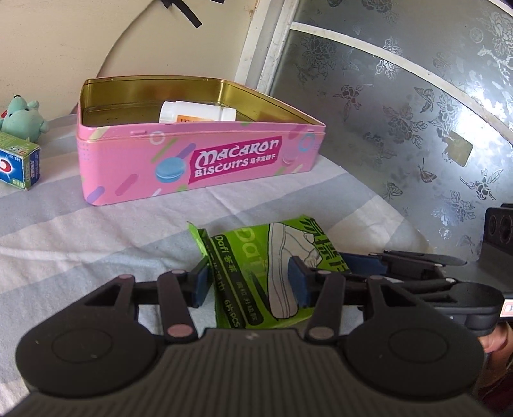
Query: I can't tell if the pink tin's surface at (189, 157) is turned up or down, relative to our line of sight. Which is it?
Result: Down.
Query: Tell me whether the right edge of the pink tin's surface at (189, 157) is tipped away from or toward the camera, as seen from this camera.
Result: Away from the camera.
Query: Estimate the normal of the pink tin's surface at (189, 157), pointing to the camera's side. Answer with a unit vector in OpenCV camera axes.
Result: (0.58, 0.60, -0.55)
